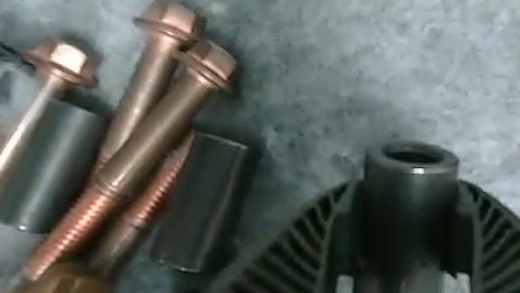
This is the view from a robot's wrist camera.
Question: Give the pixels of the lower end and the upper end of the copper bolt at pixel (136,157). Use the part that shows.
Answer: (33,280) and (226,52)

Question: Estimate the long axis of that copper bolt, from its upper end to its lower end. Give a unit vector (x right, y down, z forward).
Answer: x=-0.60, y=0.80, z=-0.01

